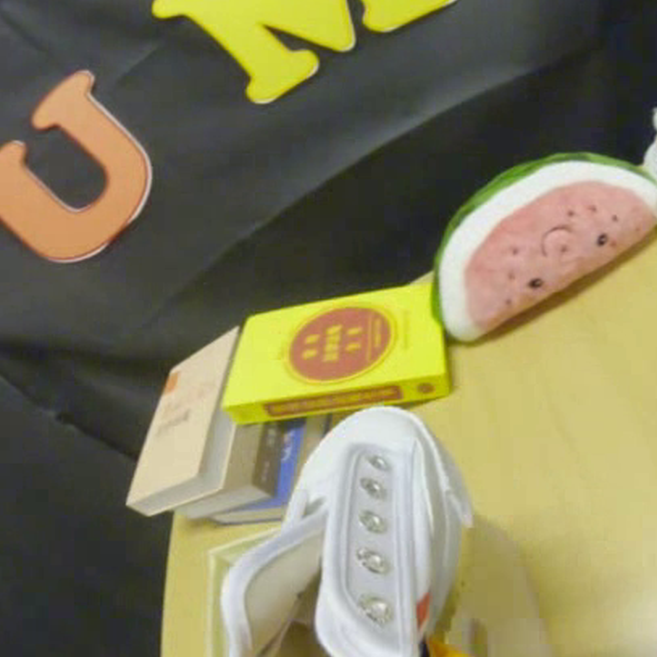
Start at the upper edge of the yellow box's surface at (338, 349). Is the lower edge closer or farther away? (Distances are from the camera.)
Closer.

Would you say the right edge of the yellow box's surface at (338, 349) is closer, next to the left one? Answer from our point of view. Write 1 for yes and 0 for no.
1

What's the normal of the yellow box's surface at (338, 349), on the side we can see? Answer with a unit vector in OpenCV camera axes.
[-0.30, -0.67, -0.68]

